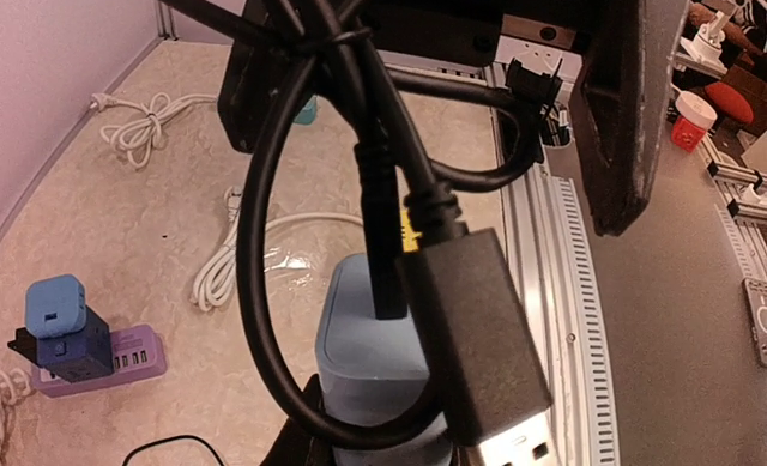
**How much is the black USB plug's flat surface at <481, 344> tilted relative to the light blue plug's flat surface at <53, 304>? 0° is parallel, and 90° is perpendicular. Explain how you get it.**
Normal (right, down, forward): [0.28, -0.34, -0.90]
Other normal: [0.12, -0.55, -0.83]
Result: 16 deg.

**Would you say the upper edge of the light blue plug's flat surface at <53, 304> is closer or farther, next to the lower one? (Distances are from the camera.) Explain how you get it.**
Normal (right, down, forward): [0.12, -0.55, -0.83]
Result: Farther.

